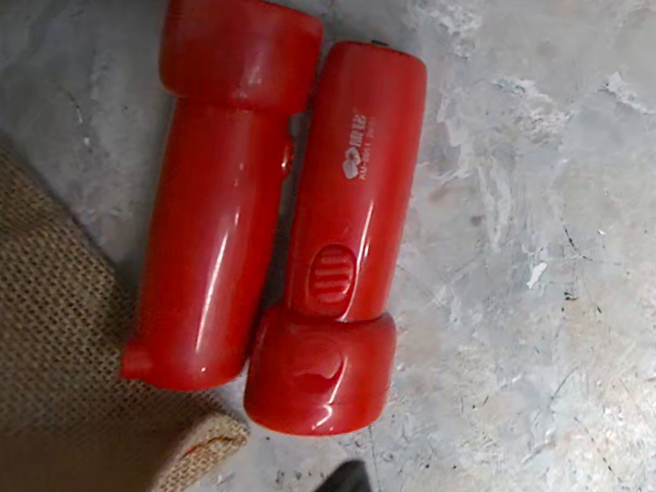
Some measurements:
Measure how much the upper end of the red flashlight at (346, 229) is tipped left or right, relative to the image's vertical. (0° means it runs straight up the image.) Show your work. Ends: upper (379, 45); lower (311, 435)
Result: right by 10 degrees
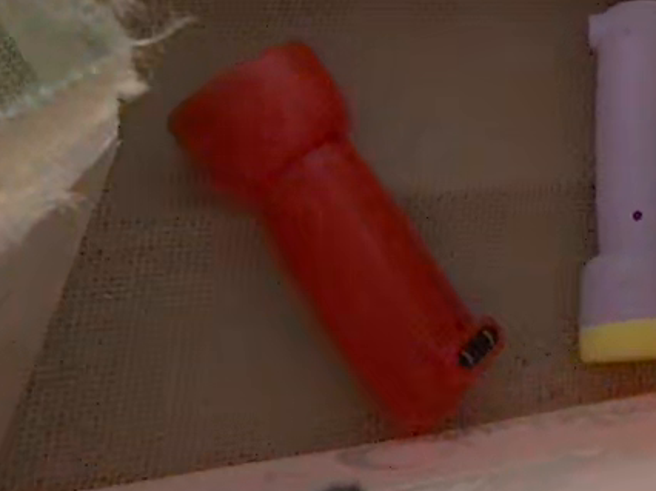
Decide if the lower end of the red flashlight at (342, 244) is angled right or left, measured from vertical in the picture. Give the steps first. Ends: lower (452, 420); upper (231, 66)
Result: right
